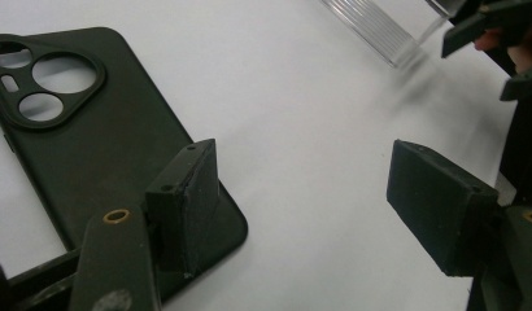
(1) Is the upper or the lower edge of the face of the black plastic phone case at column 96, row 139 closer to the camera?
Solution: the lower edge
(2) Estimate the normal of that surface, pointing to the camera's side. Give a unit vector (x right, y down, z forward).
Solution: (0.36, -0.43, -0.83)
